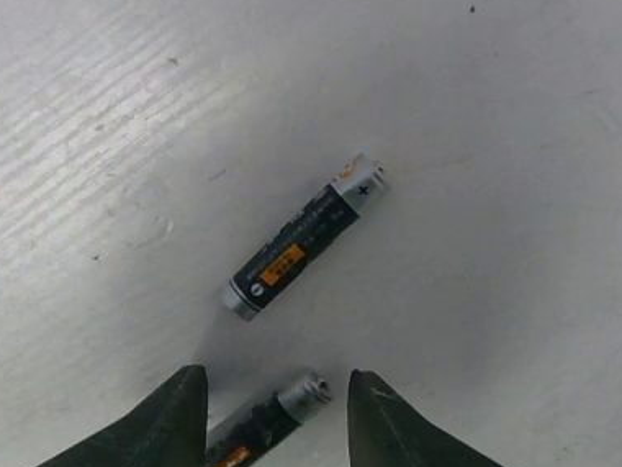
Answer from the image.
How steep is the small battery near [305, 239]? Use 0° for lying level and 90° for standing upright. 0°
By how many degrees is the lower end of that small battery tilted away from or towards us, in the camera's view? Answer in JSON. {"direction": "away", "degrees": 7}
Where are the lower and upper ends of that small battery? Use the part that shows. [233, 312] and [378, 164]
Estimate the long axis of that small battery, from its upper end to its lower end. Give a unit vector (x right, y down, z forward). [-0.70, 0.71, 0.11]
